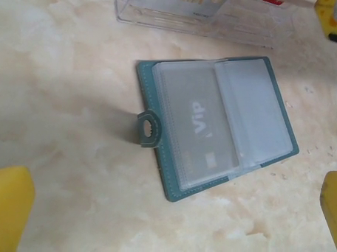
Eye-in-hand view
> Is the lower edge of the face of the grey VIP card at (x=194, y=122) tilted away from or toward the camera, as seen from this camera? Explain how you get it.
Normal (right, down, forward): x=0.49, y=-0.19, z=-0.85
Result: Toward.
